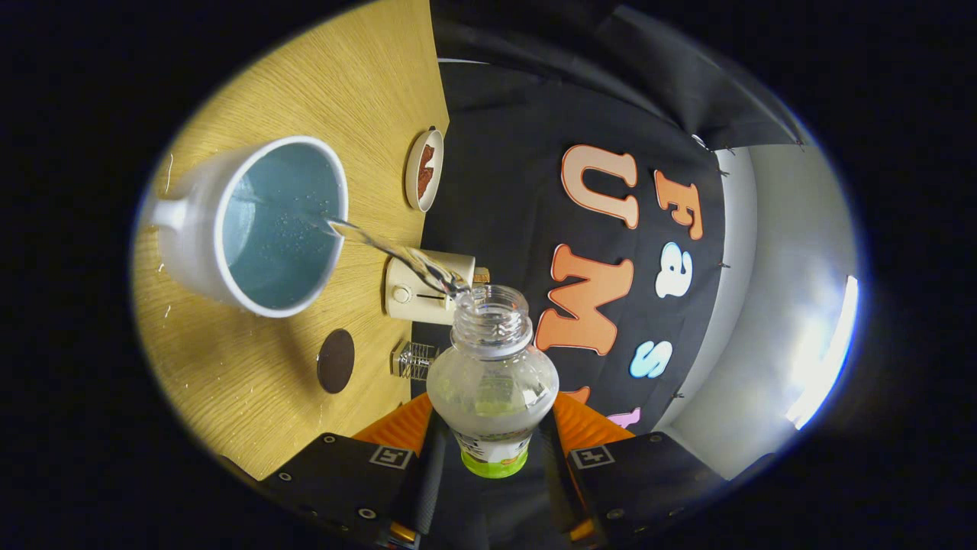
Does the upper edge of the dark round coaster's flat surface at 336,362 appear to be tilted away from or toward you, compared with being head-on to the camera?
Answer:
toward
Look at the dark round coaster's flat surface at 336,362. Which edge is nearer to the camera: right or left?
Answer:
left
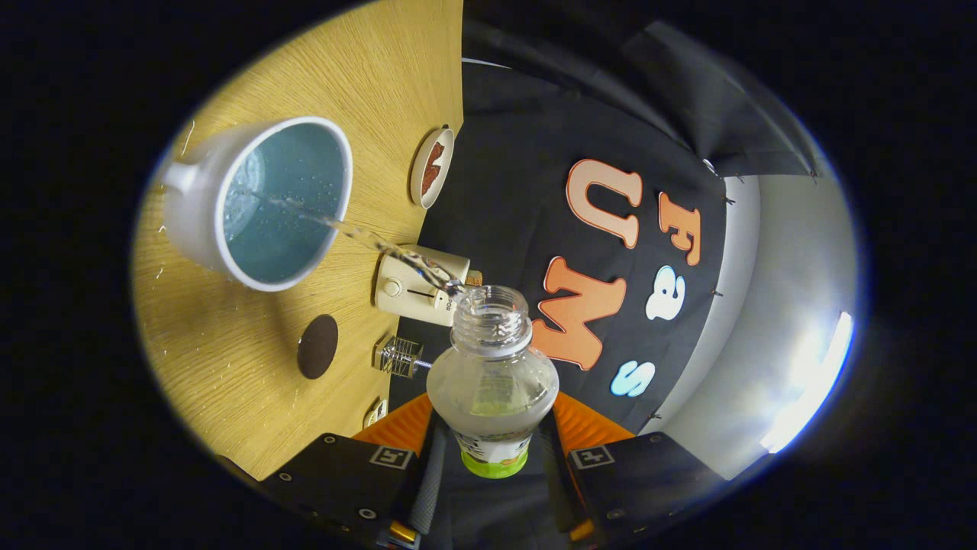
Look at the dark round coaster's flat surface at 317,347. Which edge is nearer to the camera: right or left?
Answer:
left
